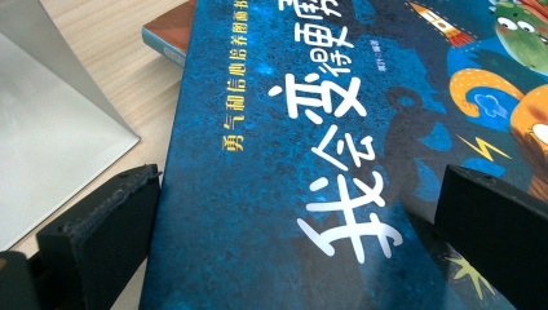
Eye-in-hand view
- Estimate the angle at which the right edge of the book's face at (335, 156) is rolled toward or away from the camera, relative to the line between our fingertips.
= 7 degrees away
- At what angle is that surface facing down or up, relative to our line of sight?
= 31 degrees up
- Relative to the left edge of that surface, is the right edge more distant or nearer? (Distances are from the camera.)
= more distant
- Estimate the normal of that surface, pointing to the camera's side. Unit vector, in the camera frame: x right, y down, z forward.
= [0.12, -0.49, -0.86]
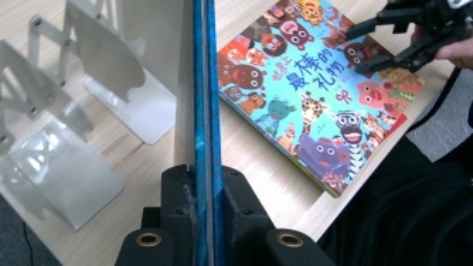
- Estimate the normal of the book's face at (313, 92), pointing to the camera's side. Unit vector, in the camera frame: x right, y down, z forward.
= [0.31, -0.40, -0.86]
